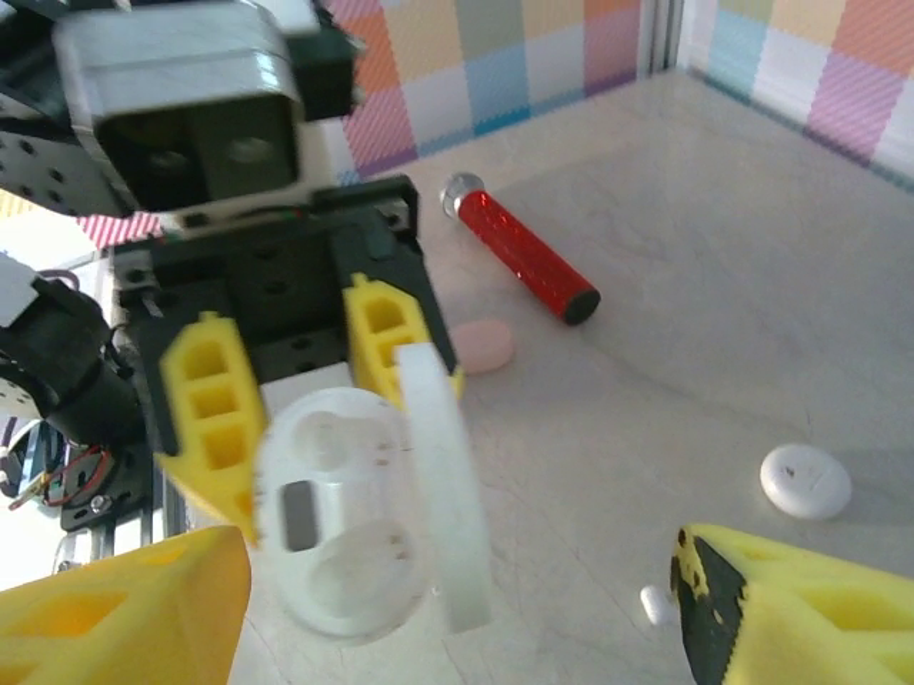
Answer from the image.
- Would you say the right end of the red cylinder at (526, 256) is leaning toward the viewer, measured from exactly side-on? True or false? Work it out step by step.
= Ends: right (589, 315); left (463, 197)
Axis, left to right (right, down, forward): (0.48, 0.62, -0.62)
Result: true
